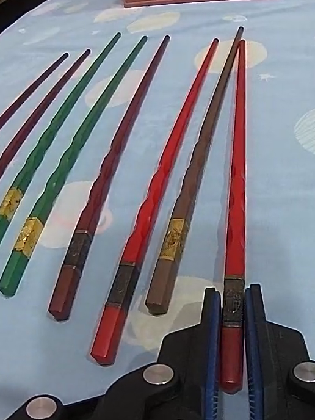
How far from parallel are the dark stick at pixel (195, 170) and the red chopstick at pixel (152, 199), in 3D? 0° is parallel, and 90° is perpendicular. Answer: 1 deg
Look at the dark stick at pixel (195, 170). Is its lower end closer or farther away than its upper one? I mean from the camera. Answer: Closer
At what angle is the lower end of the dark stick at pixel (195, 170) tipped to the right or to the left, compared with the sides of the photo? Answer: Left by 17 deg
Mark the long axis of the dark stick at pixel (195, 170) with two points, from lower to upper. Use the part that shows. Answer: (154, 314) and (241, 27)
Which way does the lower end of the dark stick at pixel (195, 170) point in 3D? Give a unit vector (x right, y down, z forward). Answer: x=-0.26, y=0.75, z=-0.61
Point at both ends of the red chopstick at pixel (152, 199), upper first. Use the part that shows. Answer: (216, 39) and (100, 364)
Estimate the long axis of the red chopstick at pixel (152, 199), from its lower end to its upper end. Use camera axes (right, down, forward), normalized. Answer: x=0.26, y=-0.76, z=0.60
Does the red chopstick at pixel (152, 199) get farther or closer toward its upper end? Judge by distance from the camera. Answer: Farther
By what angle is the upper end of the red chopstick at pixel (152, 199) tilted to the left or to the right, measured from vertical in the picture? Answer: Right by 20 deg
